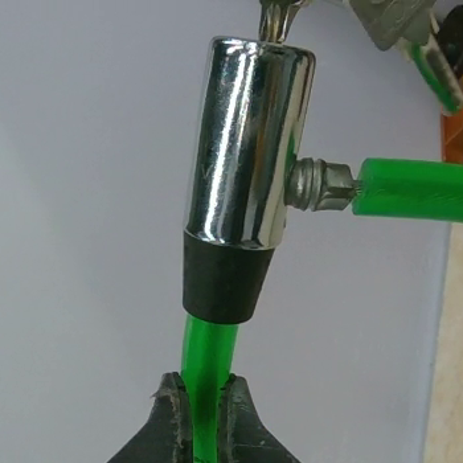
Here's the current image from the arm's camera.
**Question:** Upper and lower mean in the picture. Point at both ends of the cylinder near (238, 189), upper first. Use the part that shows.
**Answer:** (256, 41) and (222, 323)

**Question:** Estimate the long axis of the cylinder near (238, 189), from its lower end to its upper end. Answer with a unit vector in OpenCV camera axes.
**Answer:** [0.12, -0.98, -0.17]

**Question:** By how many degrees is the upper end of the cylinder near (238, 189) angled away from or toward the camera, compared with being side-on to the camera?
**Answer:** 6 degrees toward.

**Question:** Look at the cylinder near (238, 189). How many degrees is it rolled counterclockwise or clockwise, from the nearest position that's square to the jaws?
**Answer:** 7 degrees clockwise.

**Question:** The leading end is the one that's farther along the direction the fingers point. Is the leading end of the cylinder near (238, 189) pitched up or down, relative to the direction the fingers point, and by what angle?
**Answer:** 59 degrees up.

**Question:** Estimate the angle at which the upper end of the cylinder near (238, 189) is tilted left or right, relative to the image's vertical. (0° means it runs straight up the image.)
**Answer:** 7 degrees right.

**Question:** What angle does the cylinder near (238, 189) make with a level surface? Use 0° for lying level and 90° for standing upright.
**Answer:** 13 degrees.

